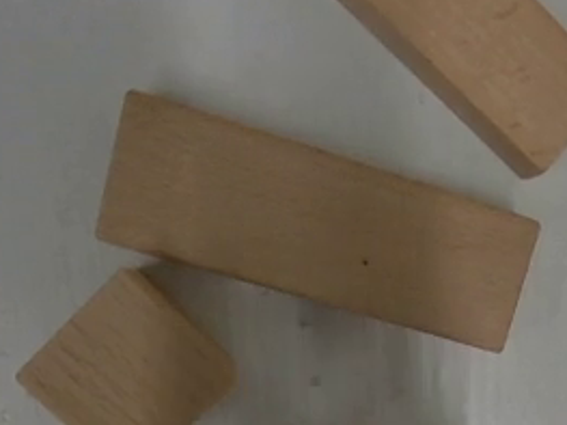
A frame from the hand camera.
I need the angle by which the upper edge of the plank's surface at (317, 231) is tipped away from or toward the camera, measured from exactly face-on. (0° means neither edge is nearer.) 3° away
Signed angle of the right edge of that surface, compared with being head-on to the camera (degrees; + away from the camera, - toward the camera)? 6
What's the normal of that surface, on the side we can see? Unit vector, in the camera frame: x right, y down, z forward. [0.07, -0.07, -1.00]
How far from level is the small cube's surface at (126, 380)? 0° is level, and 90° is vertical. 1°
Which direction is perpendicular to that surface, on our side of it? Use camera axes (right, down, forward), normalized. [0.05, -0.06, -1.00]
